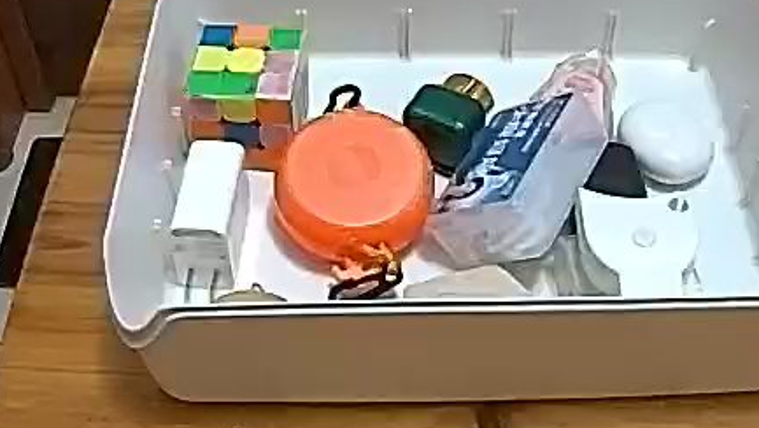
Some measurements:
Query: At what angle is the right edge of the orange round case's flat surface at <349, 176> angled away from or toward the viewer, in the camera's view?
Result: away by 3°
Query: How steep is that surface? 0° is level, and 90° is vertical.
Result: 14°
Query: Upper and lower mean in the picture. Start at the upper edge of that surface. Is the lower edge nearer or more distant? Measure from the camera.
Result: nearer
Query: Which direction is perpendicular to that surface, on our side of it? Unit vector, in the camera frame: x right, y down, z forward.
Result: x=0.07, y=-0.44, z=-0.90
